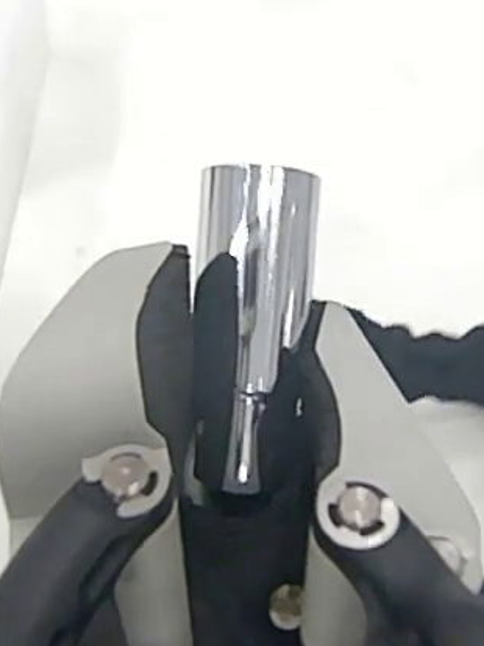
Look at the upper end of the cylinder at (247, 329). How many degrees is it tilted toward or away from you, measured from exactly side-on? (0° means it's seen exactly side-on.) 11 deg away
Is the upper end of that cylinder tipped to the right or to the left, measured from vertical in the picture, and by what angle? 3 deg right
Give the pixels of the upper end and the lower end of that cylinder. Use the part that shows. (257, 164) and (237, 494)
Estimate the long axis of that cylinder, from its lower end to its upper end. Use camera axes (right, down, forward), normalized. [0.06, -0.98, 0.19]
